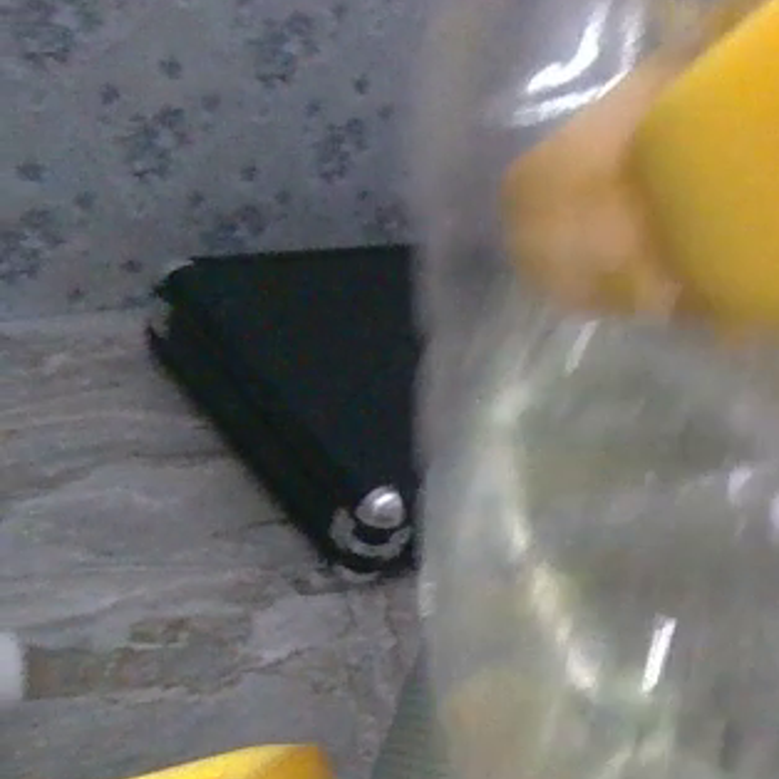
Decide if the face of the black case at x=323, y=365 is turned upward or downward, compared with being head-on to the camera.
Upward
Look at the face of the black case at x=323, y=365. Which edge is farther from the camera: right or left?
The right edge
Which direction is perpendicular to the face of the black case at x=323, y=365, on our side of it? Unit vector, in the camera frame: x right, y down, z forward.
x=0.28, y=-0.74, z=-0.62
